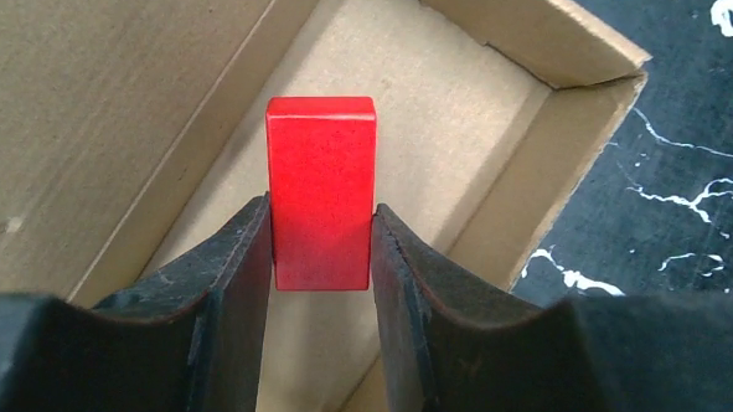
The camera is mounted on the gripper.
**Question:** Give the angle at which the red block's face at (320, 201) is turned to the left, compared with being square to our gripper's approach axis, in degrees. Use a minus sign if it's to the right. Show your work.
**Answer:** Normal (right, down, forward): (0.06, 0.52, -0.85)
Fingers: (-0.04, -0.83, 0.56)
Result: 0

